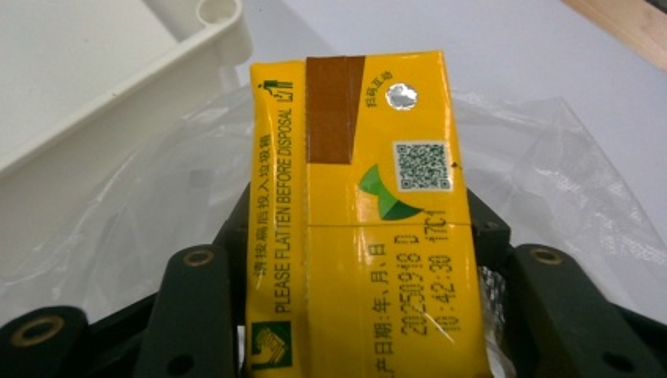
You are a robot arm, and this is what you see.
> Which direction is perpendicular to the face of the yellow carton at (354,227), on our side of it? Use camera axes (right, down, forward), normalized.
[-0.06, -0.31, -0.95]
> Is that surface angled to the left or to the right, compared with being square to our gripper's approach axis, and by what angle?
Left by 5 degrees.
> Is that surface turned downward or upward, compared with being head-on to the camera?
Up.
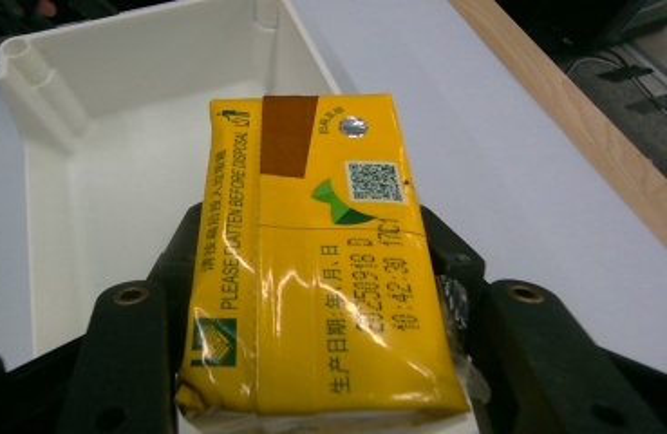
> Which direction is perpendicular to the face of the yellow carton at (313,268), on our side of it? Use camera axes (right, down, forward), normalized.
[0.09, -0.49, -0.87]
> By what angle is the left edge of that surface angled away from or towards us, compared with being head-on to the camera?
Towards by 3 degrees.
